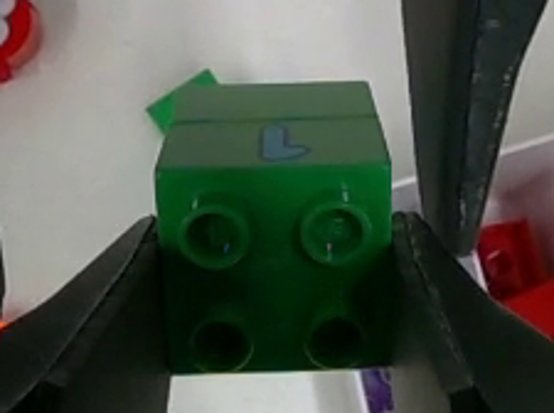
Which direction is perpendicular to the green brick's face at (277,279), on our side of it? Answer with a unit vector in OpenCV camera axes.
[-0.02, 0.32, -0.95]

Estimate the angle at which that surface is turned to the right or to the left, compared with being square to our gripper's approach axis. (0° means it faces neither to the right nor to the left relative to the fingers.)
2° to the right

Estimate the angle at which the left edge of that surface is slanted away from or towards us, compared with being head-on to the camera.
1° away from us

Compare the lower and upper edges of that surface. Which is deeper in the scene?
the lower edge

